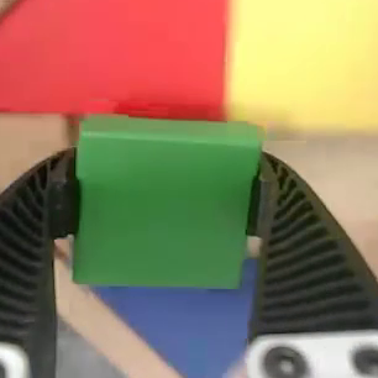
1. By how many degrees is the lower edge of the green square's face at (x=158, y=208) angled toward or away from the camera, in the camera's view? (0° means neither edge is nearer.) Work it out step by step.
Normal (right, down, forward): x=0.04, y=0.44, z=-0.90
Result: Away from the camera by 28°
